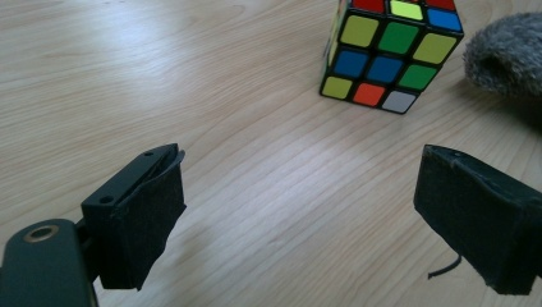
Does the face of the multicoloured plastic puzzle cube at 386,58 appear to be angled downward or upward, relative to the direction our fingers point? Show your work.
Normal (right, down, forward): [-0.17, 0.79, -0.59]
Fingers: [0.00, -0.30, 0.95]
Result: downward
